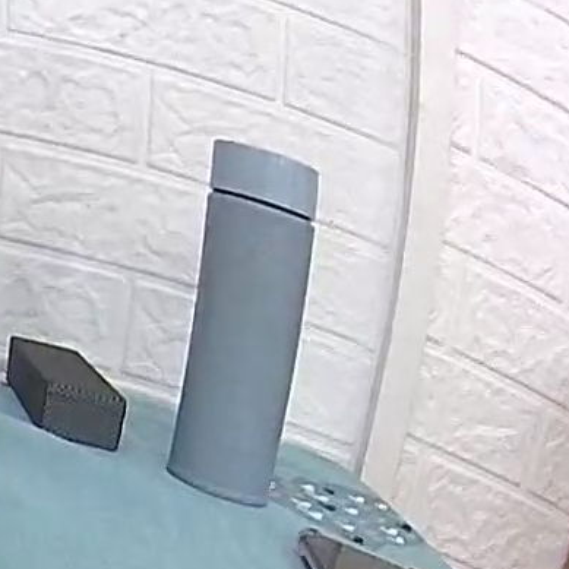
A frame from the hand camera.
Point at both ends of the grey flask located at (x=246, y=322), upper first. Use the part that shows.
(x=261, y=149) and (x=218, y=495)
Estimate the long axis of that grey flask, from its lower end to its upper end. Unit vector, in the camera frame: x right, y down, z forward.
[0.21, -0.98, 0.00]
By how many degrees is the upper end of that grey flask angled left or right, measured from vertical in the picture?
7° right
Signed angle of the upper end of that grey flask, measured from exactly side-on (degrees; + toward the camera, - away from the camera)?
3
